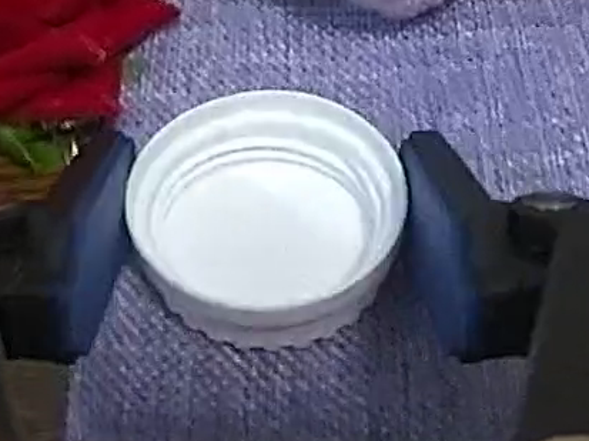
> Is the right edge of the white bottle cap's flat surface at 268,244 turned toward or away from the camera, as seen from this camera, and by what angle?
1° away from the camera.
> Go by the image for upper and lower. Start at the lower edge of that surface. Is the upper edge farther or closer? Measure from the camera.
Farther.
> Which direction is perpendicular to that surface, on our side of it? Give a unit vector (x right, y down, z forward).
(0.03, -0.49, -0.87)
